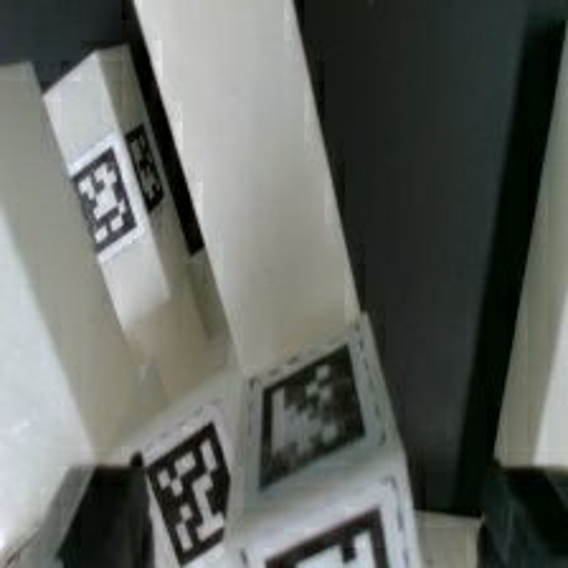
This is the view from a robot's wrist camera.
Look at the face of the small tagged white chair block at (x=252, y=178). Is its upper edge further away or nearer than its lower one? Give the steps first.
Normal (right, down, forward): x=-0.01, y=0.32, z=-0.95
Result: Nearer
